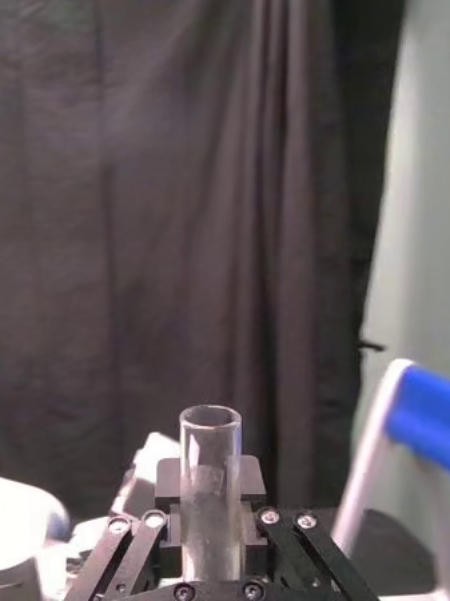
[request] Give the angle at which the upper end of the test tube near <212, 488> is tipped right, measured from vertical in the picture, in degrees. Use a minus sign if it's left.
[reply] 0
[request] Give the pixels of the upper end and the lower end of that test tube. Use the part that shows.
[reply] <211, 405> and <212, 580>
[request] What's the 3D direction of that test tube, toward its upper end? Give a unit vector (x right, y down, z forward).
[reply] [-0.01, -1.00, 0.06]
